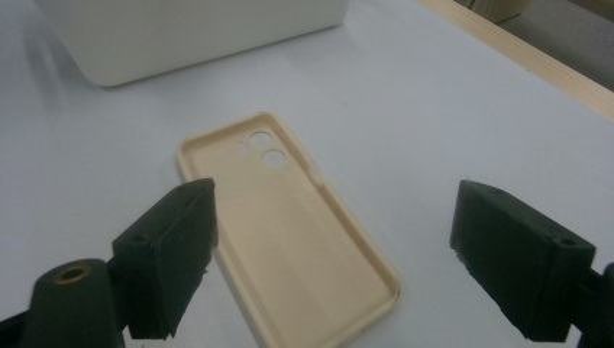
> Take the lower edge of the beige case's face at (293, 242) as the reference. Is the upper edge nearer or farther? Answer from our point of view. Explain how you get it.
Normal (right, down, forward): (0.08, -0.58, -0.81)
Result: farther
